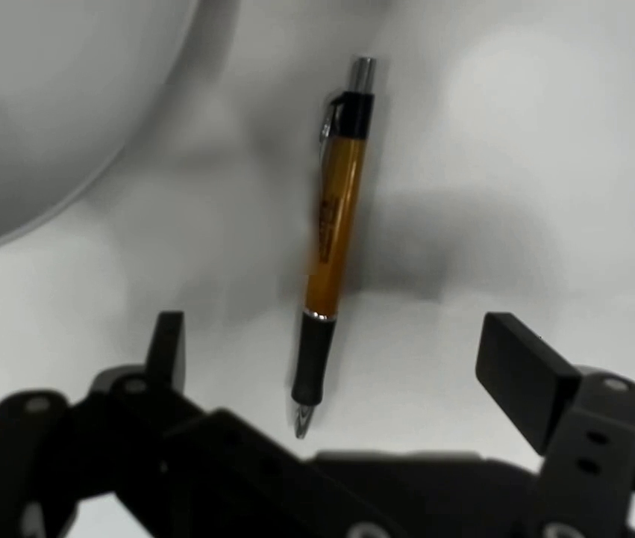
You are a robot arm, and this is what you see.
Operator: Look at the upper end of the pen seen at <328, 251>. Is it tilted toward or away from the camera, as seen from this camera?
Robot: toward the camera
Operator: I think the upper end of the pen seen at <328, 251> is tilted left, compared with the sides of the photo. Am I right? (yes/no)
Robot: no
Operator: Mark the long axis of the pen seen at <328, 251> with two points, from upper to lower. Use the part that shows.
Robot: <358, 56> and <300, 438>
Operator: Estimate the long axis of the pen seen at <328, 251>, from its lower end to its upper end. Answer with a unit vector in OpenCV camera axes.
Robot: (0.13, -0.94, -0.31)
